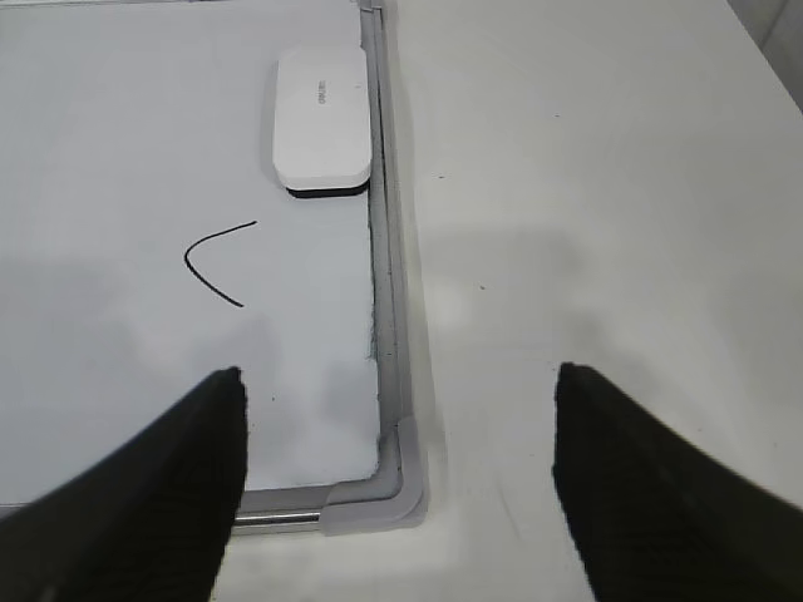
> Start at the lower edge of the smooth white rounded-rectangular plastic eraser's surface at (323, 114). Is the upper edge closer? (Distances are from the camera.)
No.
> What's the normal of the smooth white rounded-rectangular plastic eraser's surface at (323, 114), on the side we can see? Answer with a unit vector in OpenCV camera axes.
[-0.02, -0.54, -0.84]
